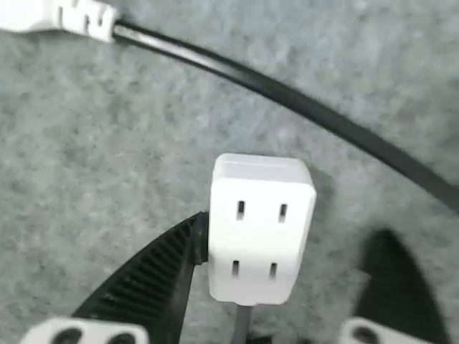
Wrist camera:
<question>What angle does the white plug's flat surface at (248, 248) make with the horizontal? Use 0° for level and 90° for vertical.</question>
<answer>14 degrees.</answer>
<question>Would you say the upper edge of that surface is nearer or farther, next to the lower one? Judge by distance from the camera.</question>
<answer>Nearer.</answer>
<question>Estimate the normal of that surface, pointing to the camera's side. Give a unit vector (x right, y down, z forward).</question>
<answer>[0.07, 0.45, -0.89]</answer>
